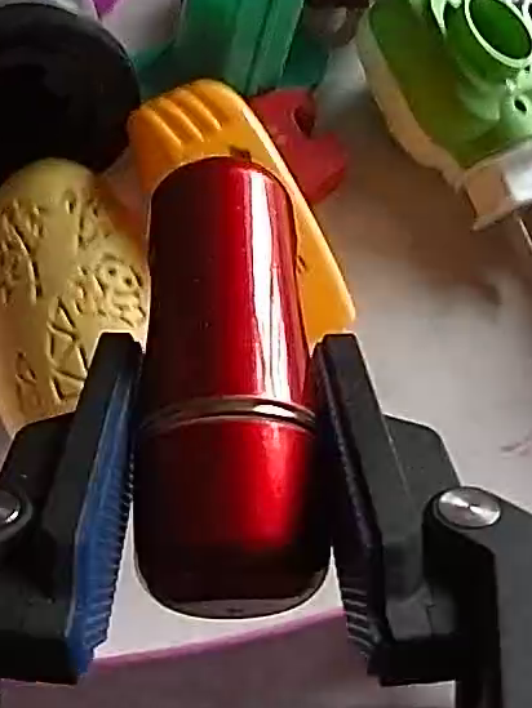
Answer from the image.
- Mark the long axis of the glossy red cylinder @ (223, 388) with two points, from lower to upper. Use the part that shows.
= (226, 620) and (220, 154)
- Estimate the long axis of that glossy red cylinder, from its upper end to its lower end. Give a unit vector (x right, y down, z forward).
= [0.04, 0.90, -0.44]
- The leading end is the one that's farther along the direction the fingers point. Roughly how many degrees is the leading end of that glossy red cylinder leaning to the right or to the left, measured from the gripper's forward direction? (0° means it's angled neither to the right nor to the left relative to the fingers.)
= Left by 1°.
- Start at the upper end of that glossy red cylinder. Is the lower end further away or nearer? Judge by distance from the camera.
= Nearer.
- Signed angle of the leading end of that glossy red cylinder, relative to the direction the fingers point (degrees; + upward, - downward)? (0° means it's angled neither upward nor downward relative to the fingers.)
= 34
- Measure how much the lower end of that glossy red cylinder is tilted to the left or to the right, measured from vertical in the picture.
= Right by 1°.
